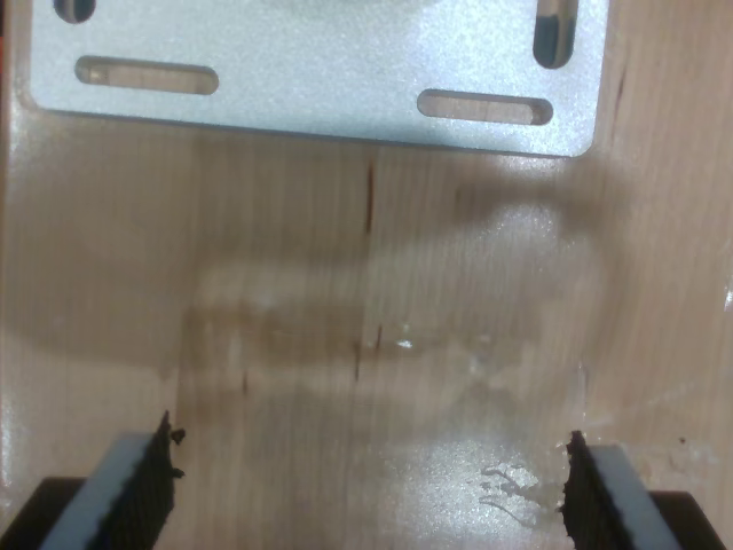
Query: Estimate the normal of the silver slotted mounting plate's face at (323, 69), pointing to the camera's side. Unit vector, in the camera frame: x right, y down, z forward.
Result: x=0.04, y=0.19, z=-0.98
